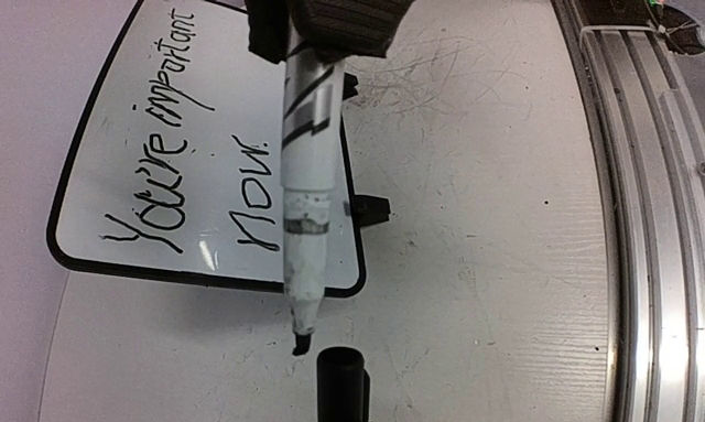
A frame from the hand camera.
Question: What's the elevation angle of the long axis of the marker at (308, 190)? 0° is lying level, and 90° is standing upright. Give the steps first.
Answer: Ends: lower (305, 355); upper (316, 25)
Axis, upper to lower (right, down, forward): [-0.07, 0.96, 0.28]
Up: [-0.38, -0.44, -0.81]
Result: 38 degrees

